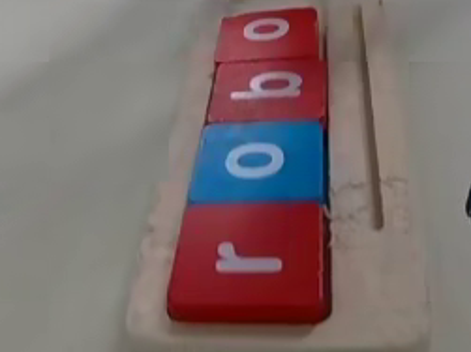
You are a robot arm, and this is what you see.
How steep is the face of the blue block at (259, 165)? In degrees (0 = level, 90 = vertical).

3 deg

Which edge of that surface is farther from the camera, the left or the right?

left

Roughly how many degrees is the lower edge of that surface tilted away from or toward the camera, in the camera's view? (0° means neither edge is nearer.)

53 deg toward

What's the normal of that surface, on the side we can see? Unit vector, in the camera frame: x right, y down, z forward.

[-0.15, -0.78, -0.60]

